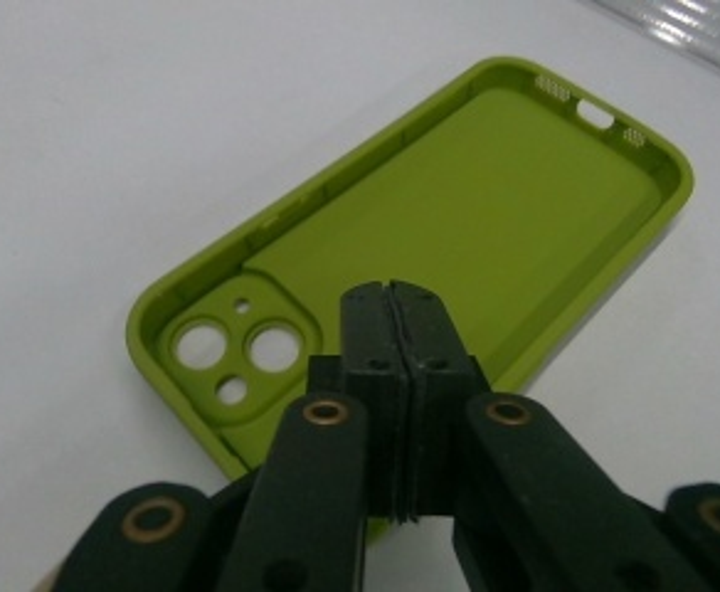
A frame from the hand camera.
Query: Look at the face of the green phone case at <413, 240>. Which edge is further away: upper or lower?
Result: upper
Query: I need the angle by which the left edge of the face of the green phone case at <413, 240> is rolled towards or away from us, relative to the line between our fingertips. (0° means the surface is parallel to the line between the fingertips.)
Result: 1 degree towards
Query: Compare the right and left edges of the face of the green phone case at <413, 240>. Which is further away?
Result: right
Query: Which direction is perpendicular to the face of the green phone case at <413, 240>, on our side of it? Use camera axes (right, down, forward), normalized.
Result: x=0.07, y=-0.48, z=-0.88
